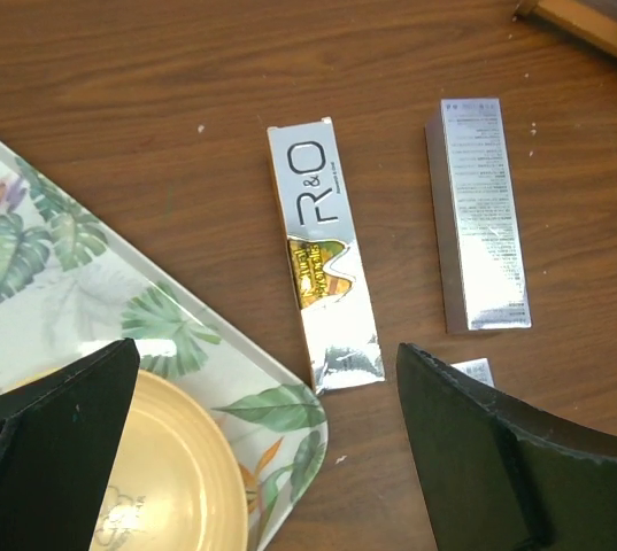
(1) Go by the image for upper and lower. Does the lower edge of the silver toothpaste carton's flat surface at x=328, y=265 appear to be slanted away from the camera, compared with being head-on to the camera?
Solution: No.
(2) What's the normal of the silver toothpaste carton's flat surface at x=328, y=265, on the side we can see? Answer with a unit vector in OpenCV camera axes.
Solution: (0.02, -0.20, -0.98)
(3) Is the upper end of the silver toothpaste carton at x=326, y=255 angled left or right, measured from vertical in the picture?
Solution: Left.
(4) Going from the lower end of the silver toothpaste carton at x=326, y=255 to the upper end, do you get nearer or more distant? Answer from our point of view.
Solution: More distant.
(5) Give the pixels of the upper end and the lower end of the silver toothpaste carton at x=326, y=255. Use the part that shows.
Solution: x=294, y=122 and x=358, y=385
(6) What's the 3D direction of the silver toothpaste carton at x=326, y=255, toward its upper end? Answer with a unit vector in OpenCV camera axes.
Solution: (-0.22, -0.96, 0.19)
